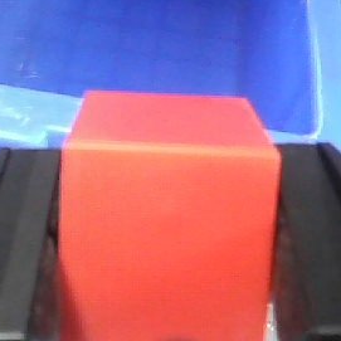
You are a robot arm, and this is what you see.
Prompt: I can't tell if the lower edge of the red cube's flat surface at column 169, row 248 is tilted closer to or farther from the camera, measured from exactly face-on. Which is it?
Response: farther

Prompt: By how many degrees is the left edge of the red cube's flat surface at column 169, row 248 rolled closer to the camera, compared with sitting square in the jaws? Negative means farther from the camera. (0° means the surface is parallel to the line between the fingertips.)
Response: 3

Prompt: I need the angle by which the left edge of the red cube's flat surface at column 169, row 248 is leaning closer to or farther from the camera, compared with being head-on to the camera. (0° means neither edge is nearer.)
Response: 6° closer

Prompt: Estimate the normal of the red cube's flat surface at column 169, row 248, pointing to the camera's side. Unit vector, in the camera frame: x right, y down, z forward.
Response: (0.09, 0.53, -0.85)

